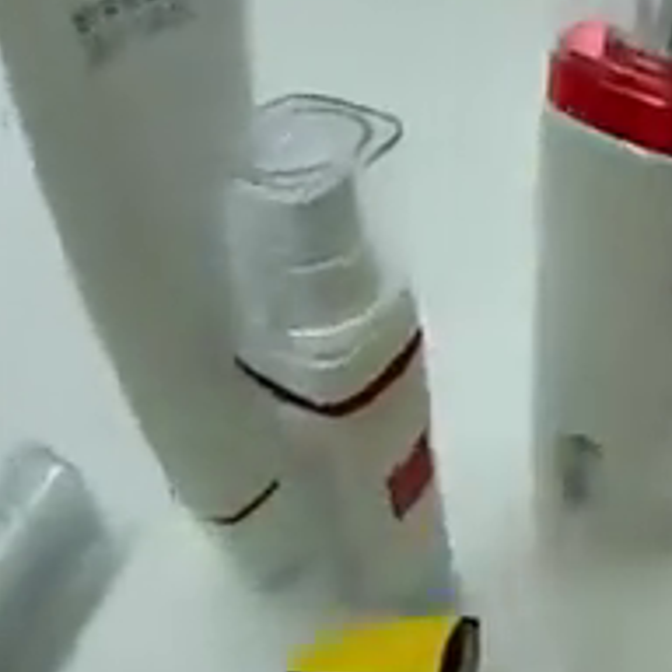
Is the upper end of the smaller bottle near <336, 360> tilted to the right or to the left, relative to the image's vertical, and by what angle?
15 degrees left
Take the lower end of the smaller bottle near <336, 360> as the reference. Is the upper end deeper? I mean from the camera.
No
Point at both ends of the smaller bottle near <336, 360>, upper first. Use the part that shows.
<280, 99> and <422, 613>
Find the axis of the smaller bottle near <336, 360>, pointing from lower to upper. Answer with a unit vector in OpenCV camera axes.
x=-0.21, y=-0.79, z=-0.58
